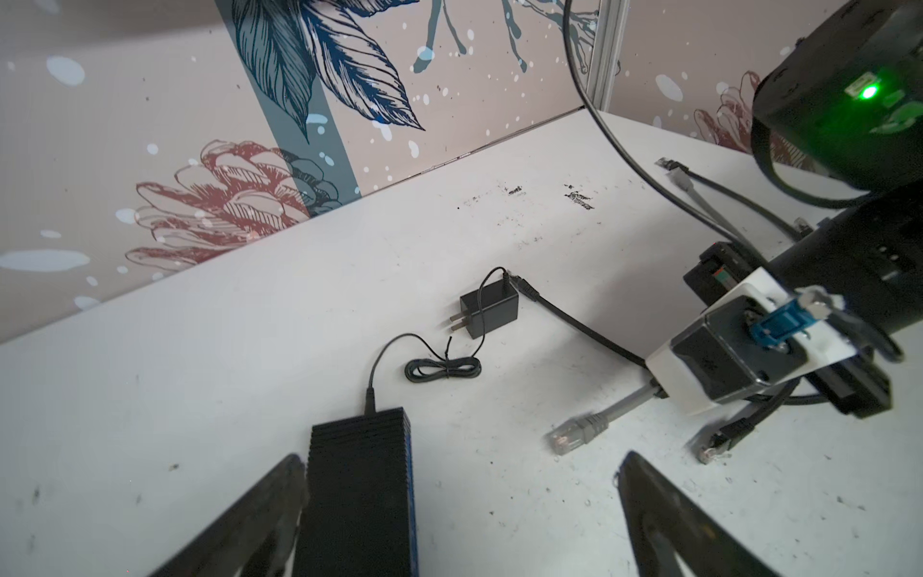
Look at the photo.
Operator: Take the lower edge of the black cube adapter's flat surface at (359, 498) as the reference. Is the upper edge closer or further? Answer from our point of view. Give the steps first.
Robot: Normal (right, down, forward): [-0.05, -0.72, -0.69]
Result: Further.
